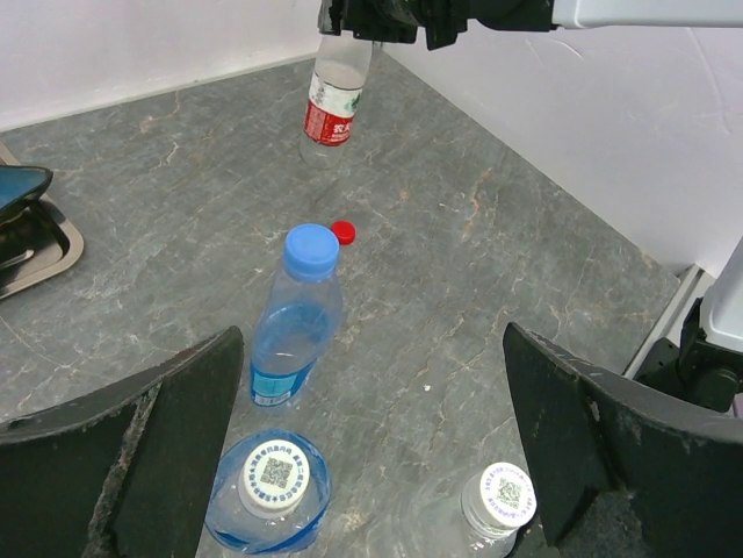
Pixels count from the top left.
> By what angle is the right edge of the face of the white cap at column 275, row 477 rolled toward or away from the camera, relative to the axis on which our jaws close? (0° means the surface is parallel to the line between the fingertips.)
17° away from the camera
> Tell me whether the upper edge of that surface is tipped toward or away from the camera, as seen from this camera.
Away from the camera
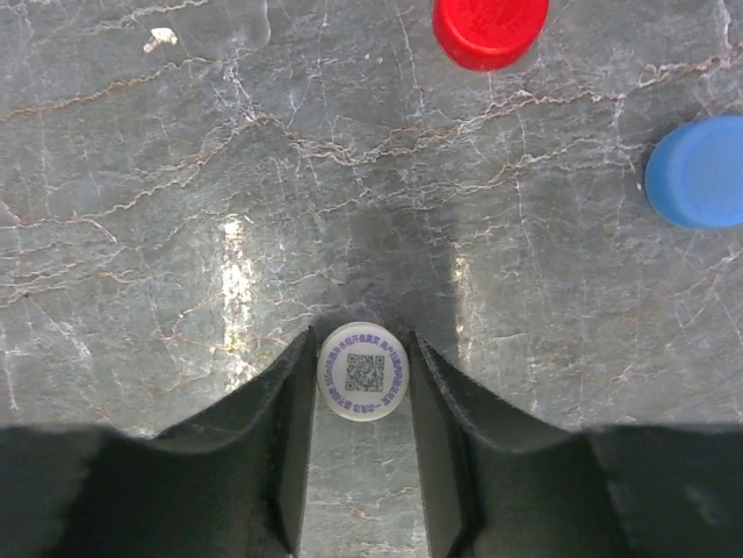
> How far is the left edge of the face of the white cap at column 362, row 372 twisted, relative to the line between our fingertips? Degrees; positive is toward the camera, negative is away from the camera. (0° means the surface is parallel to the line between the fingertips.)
1
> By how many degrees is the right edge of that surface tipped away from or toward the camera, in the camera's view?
0°
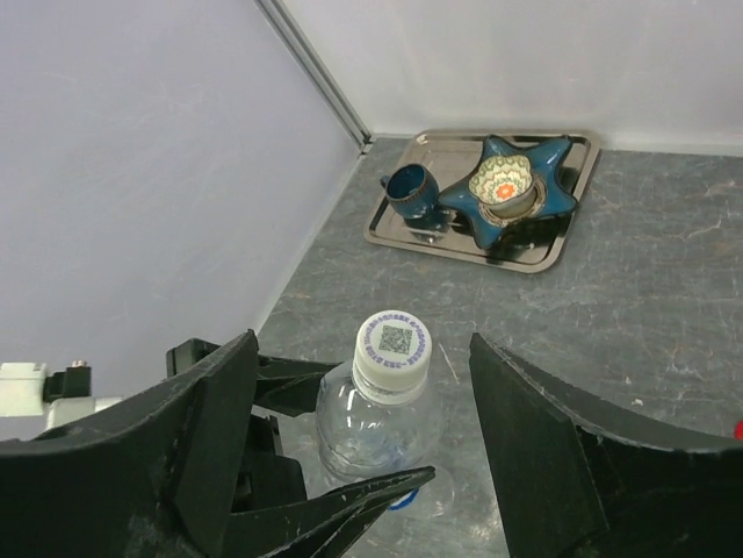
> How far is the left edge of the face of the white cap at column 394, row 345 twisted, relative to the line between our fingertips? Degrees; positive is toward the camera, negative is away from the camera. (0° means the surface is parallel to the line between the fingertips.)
-2
